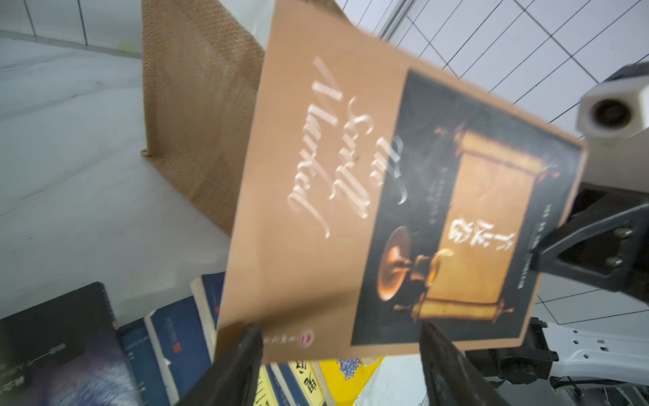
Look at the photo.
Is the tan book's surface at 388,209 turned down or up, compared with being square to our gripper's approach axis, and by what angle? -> 15° up
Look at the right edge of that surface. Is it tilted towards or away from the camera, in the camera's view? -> away
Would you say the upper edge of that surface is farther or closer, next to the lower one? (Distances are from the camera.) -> closer
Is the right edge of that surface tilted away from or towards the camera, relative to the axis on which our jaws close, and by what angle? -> 18° away
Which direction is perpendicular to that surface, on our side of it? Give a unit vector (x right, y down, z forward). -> (0.27, 0.19, -0.94)
